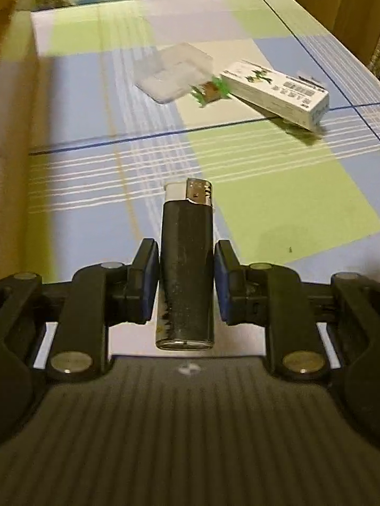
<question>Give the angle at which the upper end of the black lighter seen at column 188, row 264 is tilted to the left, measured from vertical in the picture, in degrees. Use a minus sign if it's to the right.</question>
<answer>-1</answer>
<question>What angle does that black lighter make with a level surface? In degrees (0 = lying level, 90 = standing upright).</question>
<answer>2 degrees</answer>
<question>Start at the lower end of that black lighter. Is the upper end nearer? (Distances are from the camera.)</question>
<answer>No</answer>
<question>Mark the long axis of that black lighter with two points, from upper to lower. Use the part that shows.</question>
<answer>column 190, row 178 and column 186, row 350</answer>
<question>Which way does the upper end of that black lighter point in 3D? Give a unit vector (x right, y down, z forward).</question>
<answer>[0.02, -0.85, 0.53]</answer>
